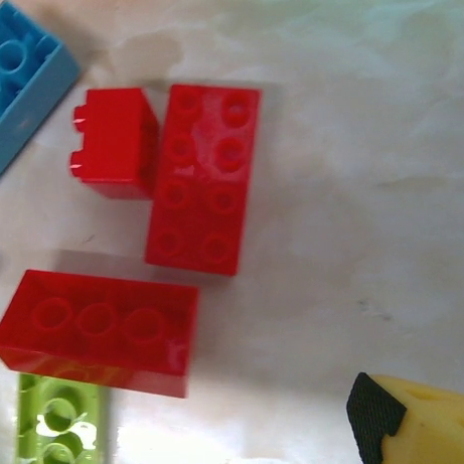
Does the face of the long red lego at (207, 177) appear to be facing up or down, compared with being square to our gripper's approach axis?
up

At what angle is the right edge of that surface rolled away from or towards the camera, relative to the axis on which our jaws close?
towards by 7 deg

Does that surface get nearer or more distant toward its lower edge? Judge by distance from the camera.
nearer

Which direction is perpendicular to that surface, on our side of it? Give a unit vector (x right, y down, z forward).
[0.06, -0.10, -0.99]

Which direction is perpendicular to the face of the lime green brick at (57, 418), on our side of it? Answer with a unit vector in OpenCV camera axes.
[-0.01, -0.12, -0.99]

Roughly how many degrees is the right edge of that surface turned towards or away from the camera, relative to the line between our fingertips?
towards by 12 deg

